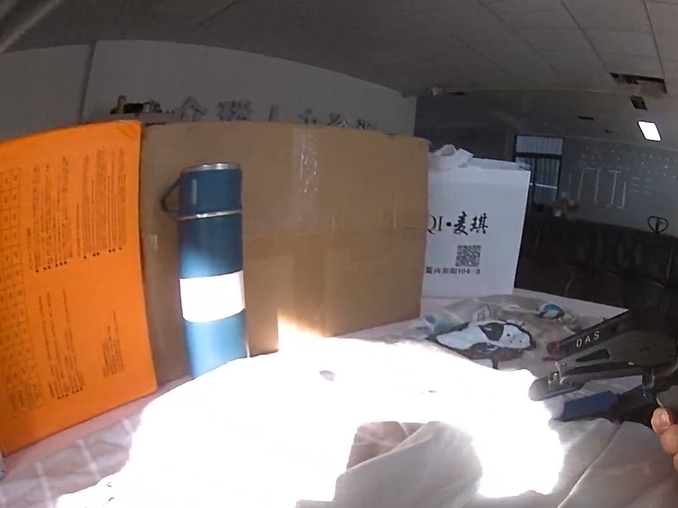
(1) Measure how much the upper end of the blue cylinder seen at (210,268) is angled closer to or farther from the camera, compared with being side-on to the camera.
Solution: 7° closer to the camera.
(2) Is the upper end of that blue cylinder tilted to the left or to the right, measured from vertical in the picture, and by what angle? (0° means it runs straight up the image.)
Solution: 3° to the left.
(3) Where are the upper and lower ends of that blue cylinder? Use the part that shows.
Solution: (209,163) and (220,372)
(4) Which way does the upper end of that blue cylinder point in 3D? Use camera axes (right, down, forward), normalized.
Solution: x=-0.02, y=-0.99, z=-0.11
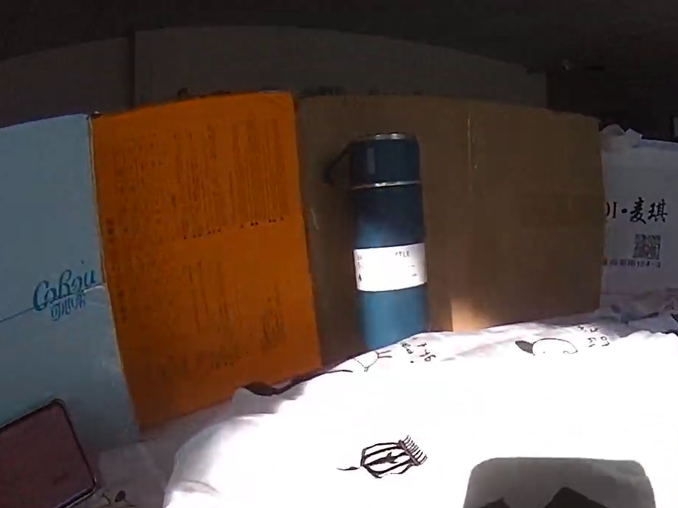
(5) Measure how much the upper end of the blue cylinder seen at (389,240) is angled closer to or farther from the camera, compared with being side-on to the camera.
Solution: 4° closer to the camera.
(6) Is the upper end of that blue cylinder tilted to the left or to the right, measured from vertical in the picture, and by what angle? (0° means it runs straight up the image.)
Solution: 3° to the left.
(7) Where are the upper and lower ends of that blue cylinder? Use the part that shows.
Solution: (384,134) and (396,346)
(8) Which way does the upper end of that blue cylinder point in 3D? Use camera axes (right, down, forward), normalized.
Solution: x=-0.10, y=-0.99, z=-0.08
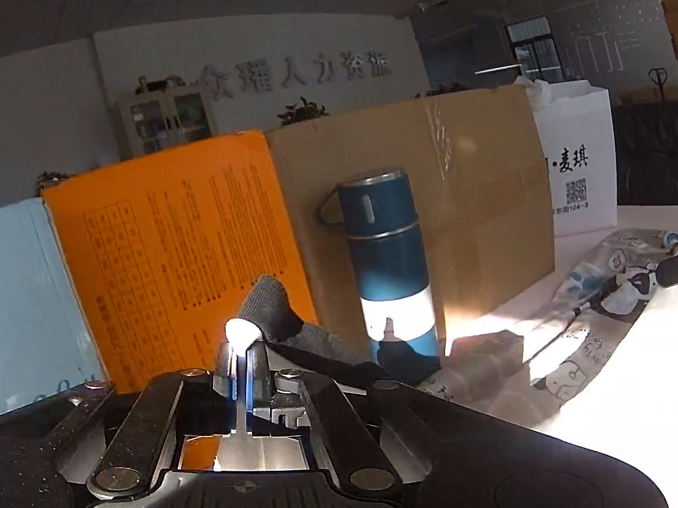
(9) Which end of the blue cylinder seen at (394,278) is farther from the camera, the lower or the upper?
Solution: The lower end.
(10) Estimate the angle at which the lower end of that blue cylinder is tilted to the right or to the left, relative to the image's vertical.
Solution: 11° to the right.
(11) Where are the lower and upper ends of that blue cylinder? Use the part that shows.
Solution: (411,384) and (371,173)
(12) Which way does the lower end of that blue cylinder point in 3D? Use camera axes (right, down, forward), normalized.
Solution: x=0.23, y=0.94, z=0.25
